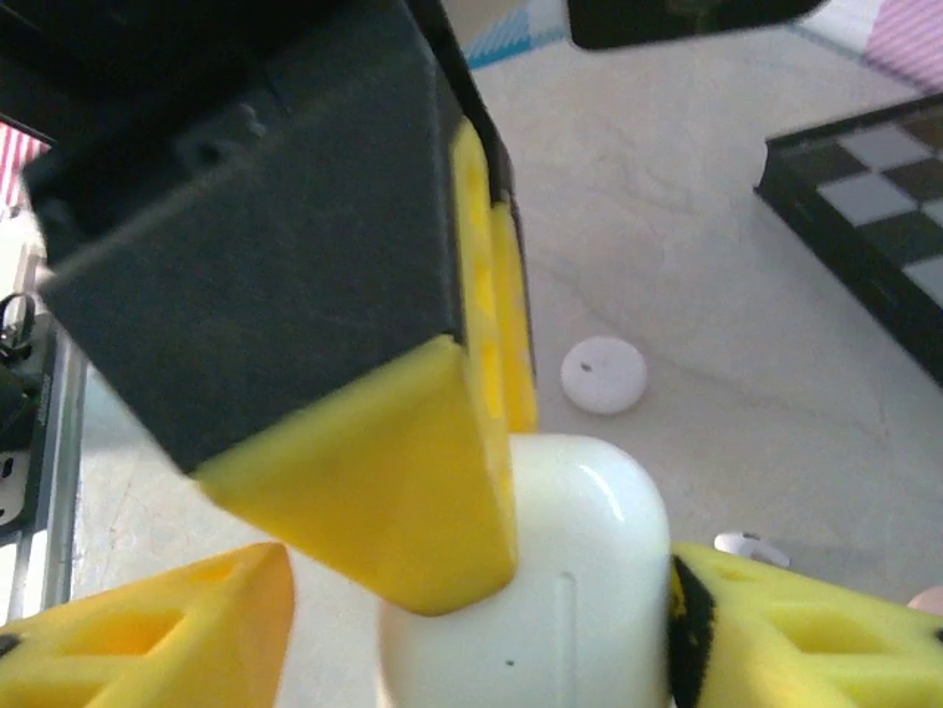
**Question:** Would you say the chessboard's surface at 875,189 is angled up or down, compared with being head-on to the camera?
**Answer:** up

